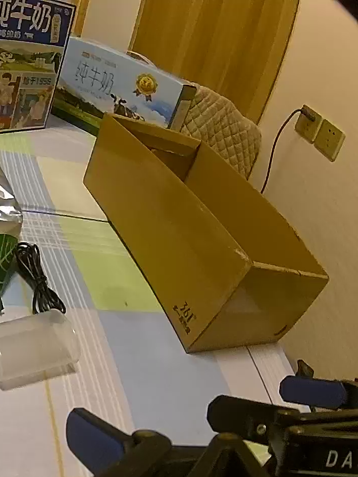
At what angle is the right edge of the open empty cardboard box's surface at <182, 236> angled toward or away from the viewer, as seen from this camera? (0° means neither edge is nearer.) 47 degrees toward.
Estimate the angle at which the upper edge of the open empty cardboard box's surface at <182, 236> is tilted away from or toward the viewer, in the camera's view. 4 degrees away.
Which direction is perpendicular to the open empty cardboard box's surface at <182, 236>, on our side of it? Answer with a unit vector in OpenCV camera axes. x=-0.73, y=-0.04, z=-0.68
